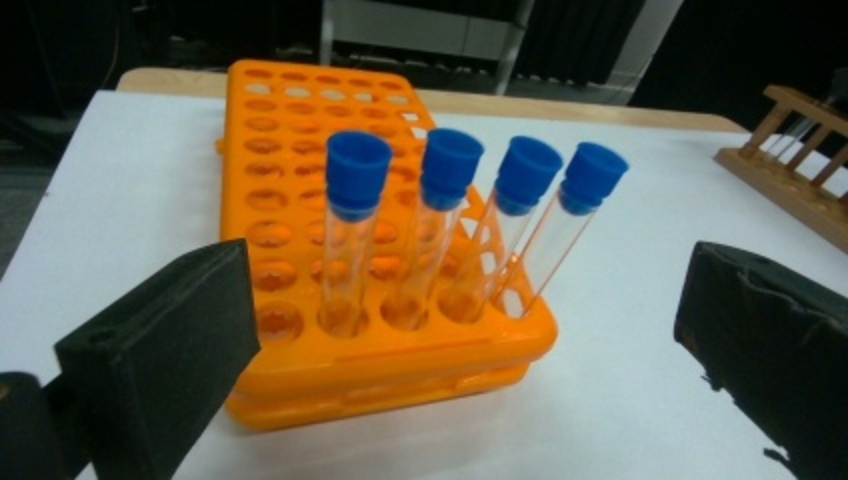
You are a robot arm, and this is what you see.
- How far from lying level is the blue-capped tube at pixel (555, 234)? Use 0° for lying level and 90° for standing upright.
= 86 deg
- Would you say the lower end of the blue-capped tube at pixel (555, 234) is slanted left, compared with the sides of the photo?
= yes
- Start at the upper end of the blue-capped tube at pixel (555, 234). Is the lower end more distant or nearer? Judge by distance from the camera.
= more distant
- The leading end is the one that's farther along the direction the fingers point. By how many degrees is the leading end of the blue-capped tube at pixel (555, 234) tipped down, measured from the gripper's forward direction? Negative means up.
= 64
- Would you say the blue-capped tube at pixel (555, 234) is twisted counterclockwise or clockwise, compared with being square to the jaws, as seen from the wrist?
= clockwise
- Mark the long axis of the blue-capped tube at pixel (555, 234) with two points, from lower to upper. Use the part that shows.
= (504, 313) and (610, 150)
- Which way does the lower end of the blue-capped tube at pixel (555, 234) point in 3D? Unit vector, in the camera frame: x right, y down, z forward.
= x=-0.26, y=0.70, z=0.66
